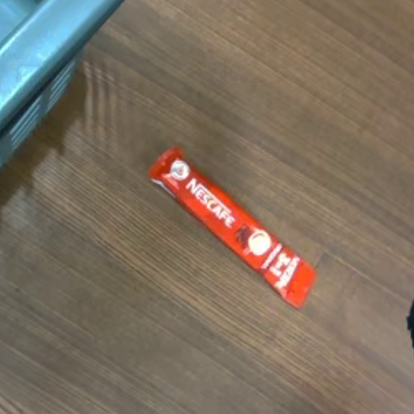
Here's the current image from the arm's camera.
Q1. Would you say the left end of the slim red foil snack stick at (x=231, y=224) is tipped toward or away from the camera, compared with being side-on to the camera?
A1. Toward the camera

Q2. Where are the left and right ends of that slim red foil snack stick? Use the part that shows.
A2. (x=159, y=159) and (x=309, y=295)

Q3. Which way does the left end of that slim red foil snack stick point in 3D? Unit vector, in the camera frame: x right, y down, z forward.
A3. [-0.74, -0.66, -0.14]

